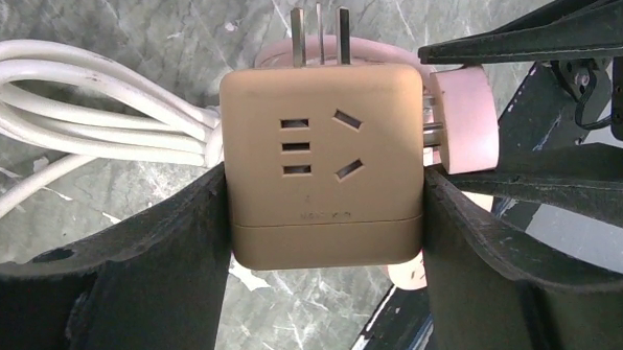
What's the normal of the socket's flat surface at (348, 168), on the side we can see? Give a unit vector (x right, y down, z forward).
[-0.04, 0.26, -0.97]
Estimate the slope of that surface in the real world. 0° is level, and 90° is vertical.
31 degrees.
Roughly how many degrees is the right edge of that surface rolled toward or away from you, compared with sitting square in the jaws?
2 degrees away from me.
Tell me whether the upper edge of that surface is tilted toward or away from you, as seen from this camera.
Toward me.
